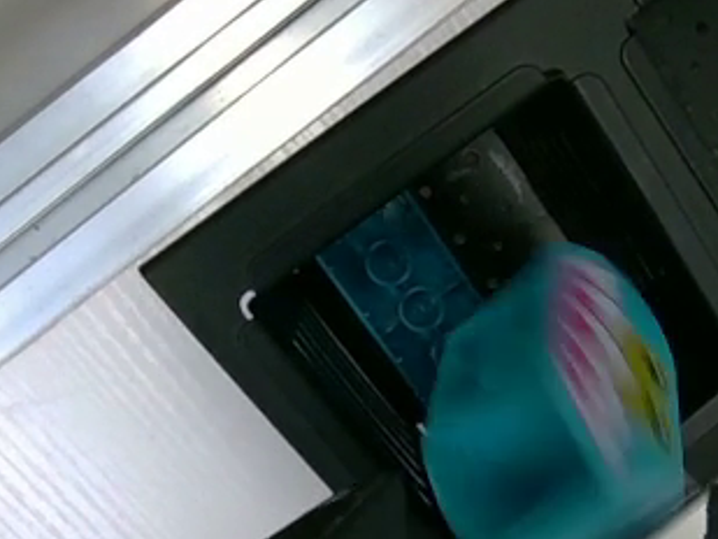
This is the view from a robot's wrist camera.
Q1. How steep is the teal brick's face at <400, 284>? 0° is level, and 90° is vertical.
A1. 5 degrees.

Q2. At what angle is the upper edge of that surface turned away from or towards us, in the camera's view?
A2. 7 degrees towards.

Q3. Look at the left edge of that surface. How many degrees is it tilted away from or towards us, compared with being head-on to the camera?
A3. 2 degrees away.

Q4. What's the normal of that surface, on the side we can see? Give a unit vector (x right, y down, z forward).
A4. x=-0.07, y=0.11, z=-0.99

